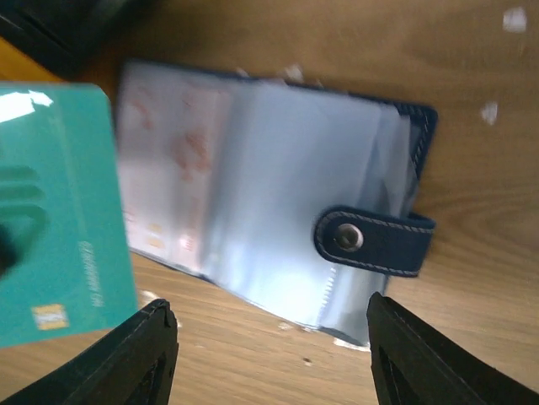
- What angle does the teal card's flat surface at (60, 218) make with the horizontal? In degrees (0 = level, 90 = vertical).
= 43 degrees.
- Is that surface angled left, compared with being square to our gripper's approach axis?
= No.
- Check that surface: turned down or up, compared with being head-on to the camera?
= Down.
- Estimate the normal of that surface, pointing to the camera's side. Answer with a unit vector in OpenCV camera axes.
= x=0.30, y=0.38, z=-0.87
